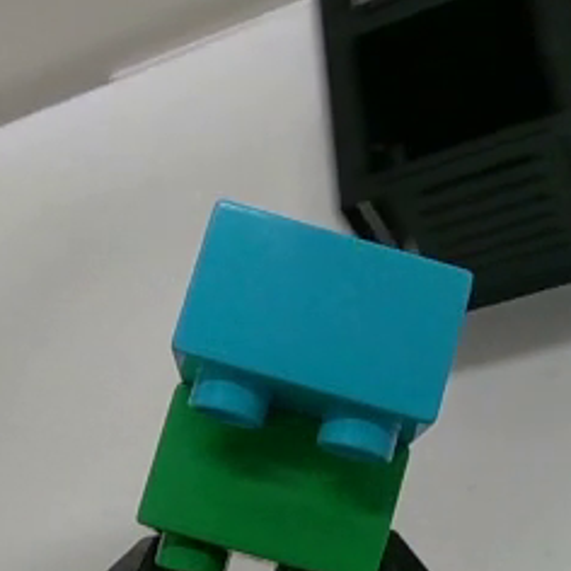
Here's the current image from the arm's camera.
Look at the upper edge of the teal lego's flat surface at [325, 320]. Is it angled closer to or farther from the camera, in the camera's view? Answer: farther
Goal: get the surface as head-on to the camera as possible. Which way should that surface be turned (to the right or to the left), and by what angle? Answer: turn it 6° left
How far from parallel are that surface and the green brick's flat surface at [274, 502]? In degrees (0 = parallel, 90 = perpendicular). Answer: 6°
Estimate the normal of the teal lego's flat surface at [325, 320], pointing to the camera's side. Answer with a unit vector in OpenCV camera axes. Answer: [0.06, -0.31, -0.95]
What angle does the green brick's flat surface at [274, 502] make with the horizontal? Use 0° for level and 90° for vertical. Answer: 34°
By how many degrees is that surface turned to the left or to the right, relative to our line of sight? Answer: 2° right
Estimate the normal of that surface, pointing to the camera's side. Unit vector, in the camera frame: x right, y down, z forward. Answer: [0.05, -0.21, -0.98]
